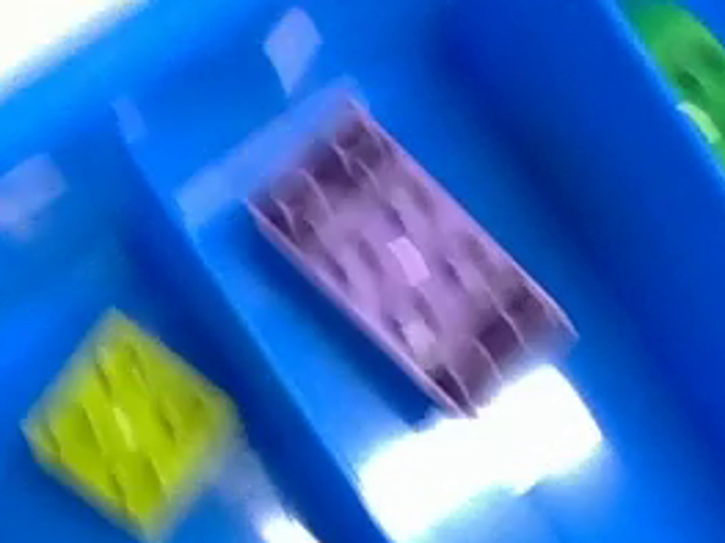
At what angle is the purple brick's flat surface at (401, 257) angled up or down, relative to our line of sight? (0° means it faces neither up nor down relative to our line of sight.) 12 degrees up
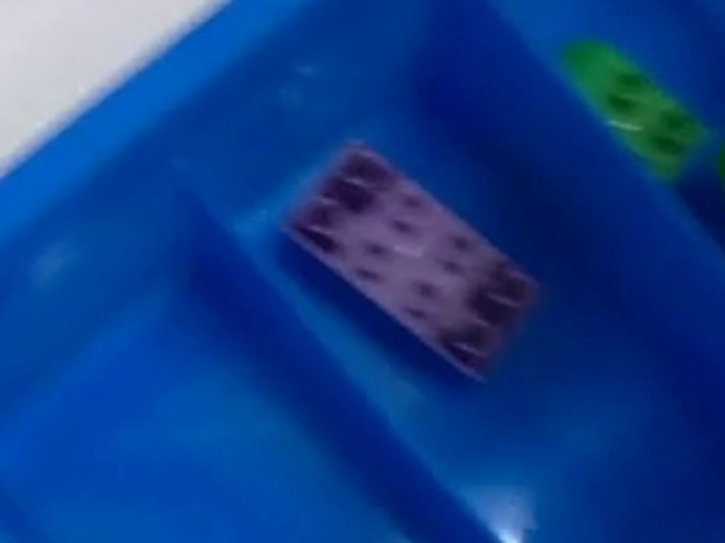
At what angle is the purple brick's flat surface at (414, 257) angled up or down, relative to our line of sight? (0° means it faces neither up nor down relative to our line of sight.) 19 degrees up
